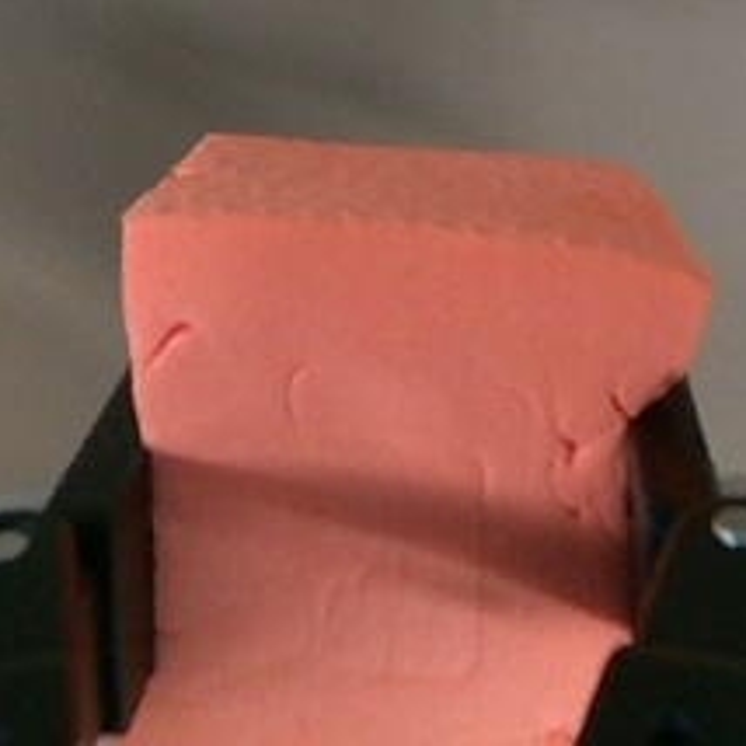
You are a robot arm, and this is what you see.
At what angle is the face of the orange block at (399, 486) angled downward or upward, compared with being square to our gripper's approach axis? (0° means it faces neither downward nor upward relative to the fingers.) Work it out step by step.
Normal (right, down, forward): x=0.00, y=0.45, z=-0.89
Fingers: x=0.07, y=-0.43, z=0.90
Result: 1° downward

